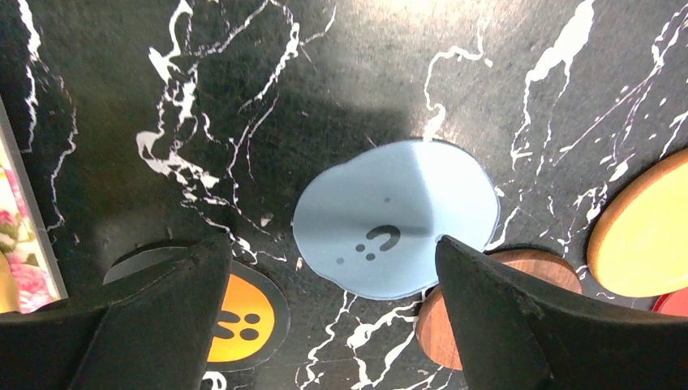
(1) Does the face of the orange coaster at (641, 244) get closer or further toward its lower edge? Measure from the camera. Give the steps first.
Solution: Normal (right, down, forward): [0.13, 0.51, -0.85]
Result: further
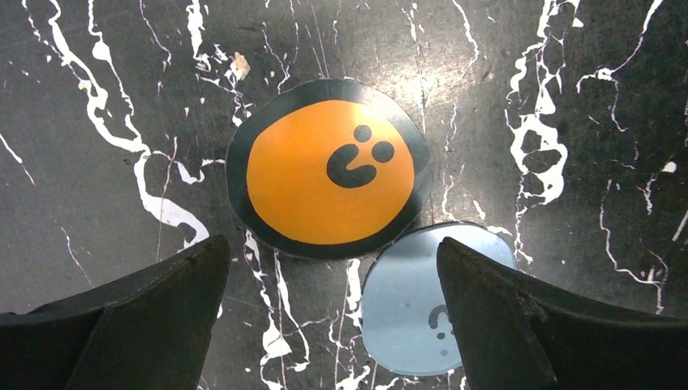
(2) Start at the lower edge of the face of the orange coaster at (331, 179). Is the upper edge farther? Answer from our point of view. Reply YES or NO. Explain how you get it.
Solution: Normal (right, down, forward): [0.05, 0.29, -0.96]
Result: NO
